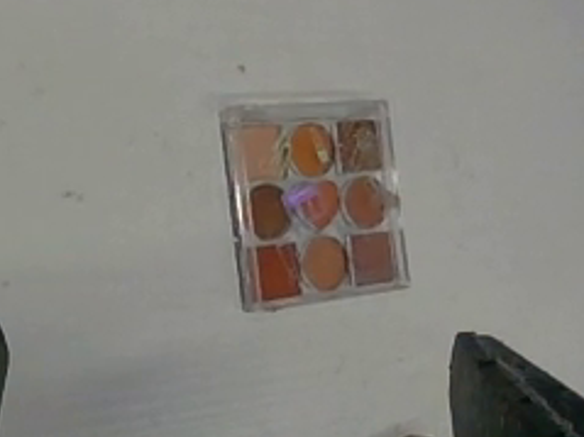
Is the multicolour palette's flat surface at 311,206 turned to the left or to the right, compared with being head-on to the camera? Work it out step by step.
Normal (right, down, forward): (0.51, -0.10, -0.85)
Result: right
